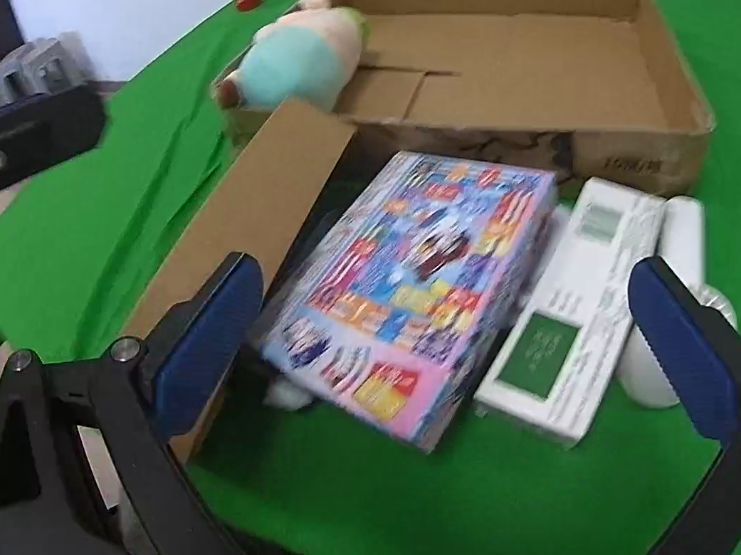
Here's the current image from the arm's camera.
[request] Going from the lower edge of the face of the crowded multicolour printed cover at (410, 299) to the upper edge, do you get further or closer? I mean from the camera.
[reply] Further
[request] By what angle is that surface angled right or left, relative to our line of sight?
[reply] 17 degrees left
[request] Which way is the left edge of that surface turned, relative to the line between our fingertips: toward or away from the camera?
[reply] Away from the camera
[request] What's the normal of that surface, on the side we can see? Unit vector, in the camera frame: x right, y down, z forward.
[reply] x=-0.30, y=-0.57, z=-0.77
